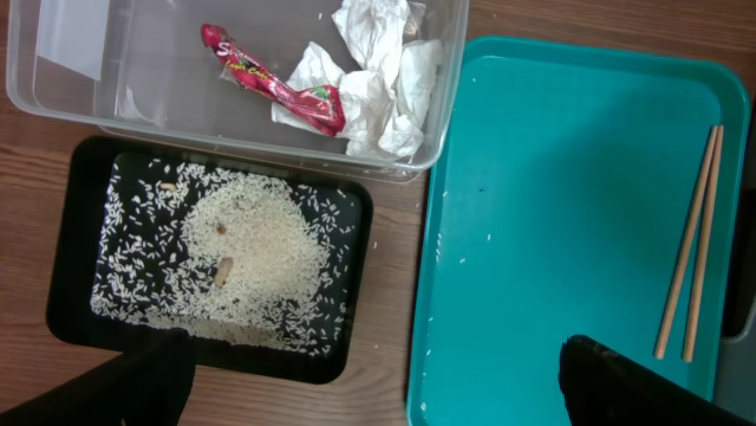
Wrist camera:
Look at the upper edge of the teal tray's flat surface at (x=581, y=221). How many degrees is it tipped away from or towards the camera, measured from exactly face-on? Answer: 2° towards the camera.
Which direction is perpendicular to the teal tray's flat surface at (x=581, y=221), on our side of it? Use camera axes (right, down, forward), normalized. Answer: x=0.02, y=0.01, z=-1.00
